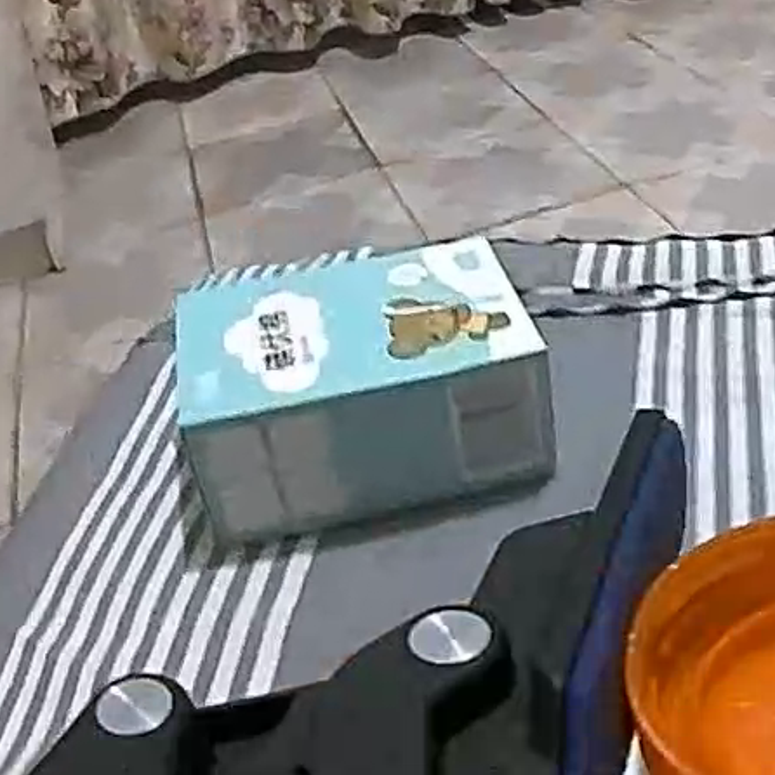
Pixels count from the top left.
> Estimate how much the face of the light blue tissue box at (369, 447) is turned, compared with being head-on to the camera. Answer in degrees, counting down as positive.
35
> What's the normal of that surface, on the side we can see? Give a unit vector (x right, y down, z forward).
x=0.17, y=0.52, z=-0.84
